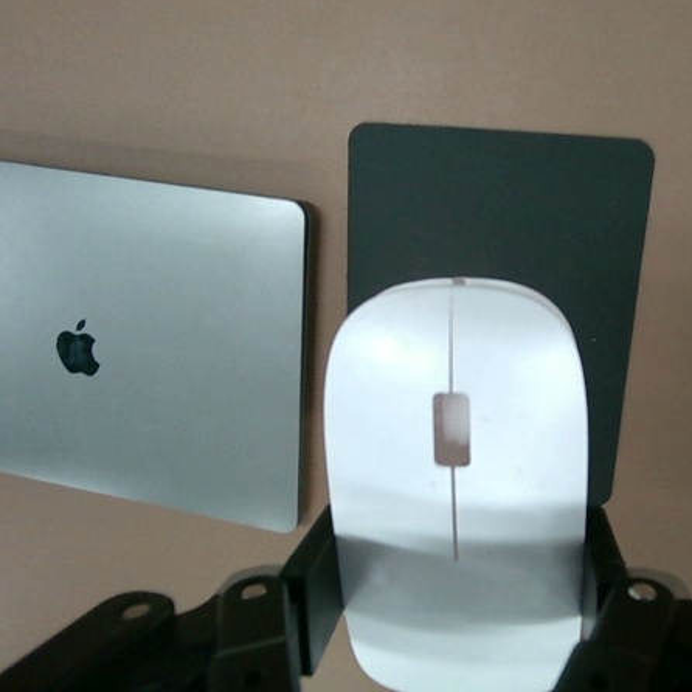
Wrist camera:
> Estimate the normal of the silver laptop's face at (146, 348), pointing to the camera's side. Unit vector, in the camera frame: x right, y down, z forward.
(-0.40, 0.27, -0.88)
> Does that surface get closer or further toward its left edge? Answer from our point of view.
further
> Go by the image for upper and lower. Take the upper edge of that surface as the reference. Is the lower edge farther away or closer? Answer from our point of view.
farther away
